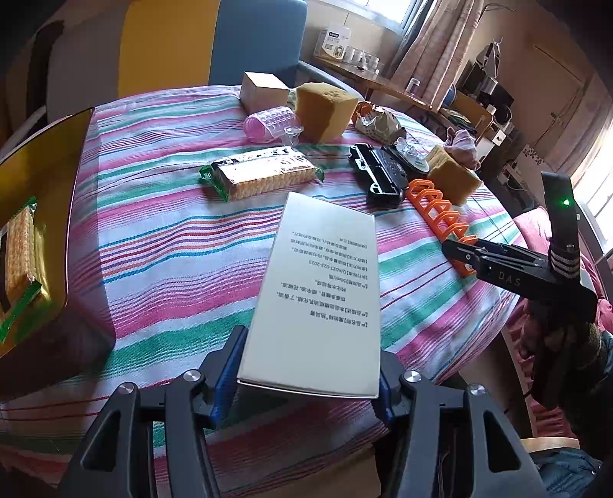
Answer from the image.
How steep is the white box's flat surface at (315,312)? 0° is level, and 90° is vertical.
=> 3 degrees
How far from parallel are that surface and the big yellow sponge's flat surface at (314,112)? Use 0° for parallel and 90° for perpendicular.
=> 90 degrees
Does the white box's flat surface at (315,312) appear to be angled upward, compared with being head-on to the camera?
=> yes
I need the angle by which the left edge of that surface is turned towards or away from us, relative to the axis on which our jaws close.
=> 10 degrees towards
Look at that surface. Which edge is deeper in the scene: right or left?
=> right
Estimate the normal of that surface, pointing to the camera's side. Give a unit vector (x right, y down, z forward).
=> [0.21, -0.59, -0.78]
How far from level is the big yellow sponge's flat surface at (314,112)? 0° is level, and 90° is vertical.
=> 88 degrees
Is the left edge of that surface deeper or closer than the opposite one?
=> deeper
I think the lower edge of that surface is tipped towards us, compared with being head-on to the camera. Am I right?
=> no
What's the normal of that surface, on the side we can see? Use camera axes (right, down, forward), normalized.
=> [-0.58, 0.56, -0.59]
